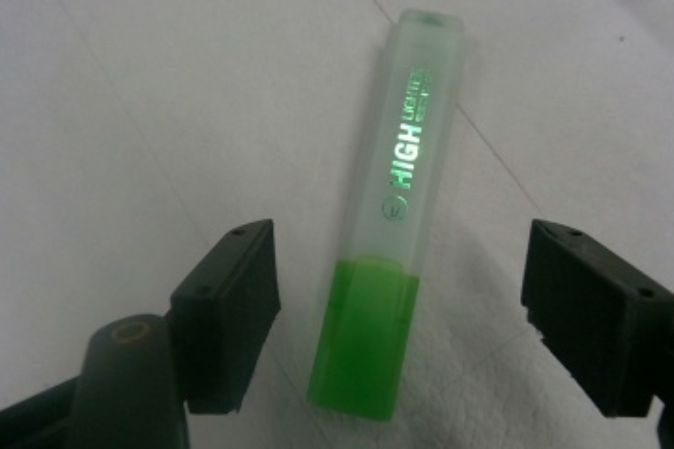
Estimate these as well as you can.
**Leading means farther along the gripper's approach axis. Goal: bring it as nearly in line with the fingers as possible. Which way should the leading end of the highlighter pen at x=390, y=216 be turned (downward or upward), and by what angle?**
Turn it down by 63 deg

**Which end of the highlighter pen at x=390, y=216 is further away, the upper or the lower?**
Upper

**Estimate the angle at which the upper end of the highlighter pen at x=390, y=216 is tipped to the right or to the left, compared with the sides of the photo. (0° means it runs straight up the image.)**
Right by 13 deg

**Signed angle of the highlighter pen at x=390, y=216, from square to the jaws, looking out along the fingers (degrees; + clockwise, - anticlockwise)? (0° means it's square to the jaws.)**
15

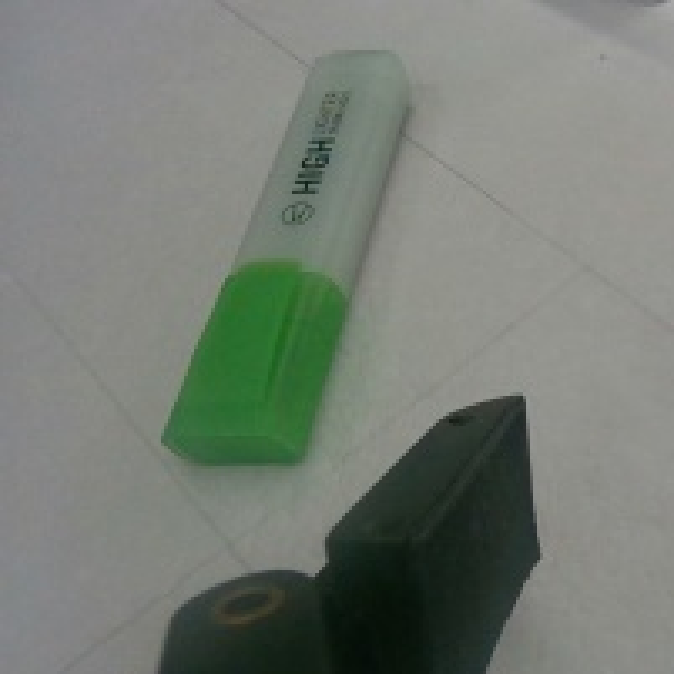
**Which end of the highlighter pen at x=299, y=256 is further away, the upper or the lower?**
Upper

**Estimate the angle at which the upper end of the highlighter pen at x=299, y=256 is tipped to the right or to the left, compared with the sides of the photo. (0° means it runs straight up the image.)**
Right by 18 deg

